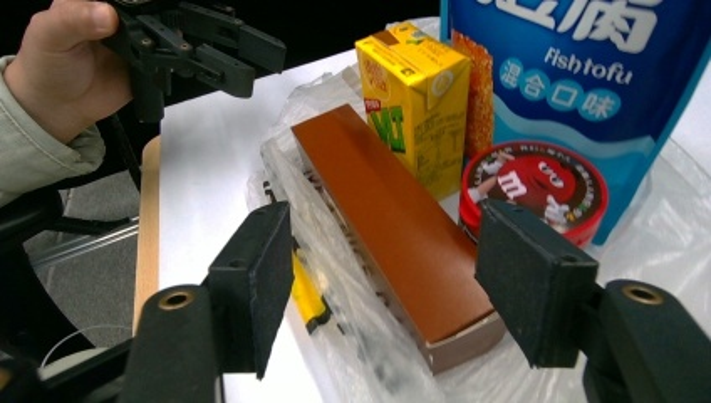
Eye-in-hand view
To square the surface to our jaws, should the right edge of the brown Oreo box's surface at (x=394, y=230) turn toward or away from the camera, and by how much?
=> Turn it 9° away from the camera
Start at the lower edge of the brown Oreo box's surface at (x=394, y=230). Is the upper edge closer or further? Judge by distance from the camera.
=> Further
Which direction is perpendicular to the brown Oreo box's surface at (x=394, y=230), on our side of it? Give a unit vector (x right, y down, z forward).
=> x=-0.15, y=-0.66, z=-0.73
